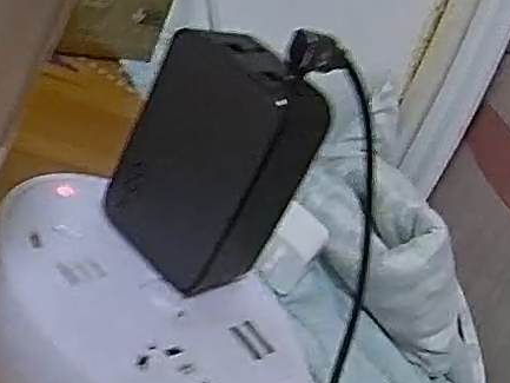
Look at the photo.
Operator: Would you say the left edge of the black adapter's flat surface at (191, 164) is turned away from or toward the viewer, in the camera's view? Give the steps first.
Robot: Normal (right, down, forward): (-0.45, 0.12, -0.89)
Result: Away from the viewer
